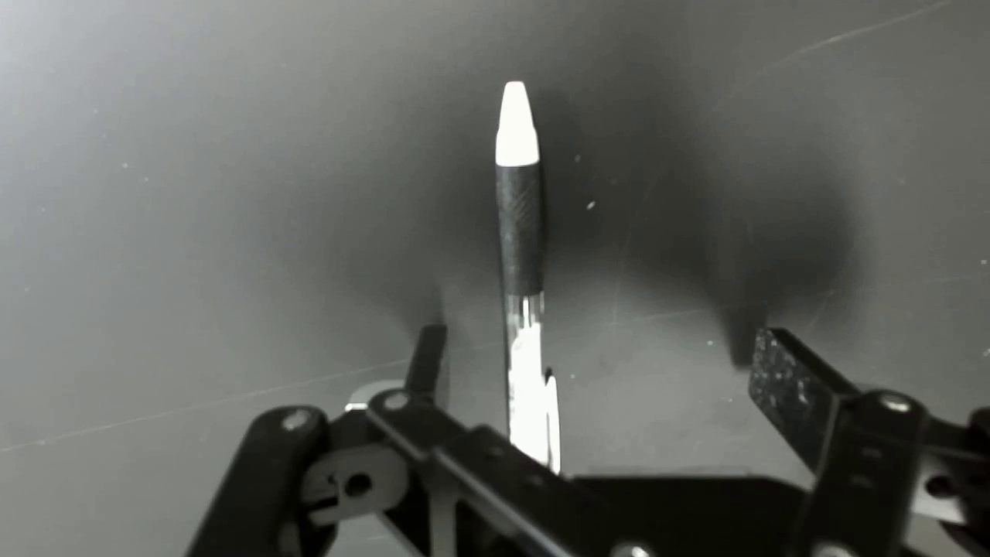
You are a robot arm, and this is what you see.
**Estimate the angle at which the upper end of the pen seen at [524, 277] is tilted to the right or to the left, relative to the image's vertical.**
3° left.

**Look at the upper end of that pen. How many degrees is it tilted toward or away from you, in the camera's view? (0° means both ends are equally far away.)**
24° toward.

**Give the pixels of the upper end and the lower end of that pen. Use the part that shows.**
[515, 81] and [533, 472]

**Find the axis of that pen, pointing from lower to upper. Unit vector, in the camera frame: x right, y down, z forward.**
x=-0.06, y=-0.93, z=-0.36

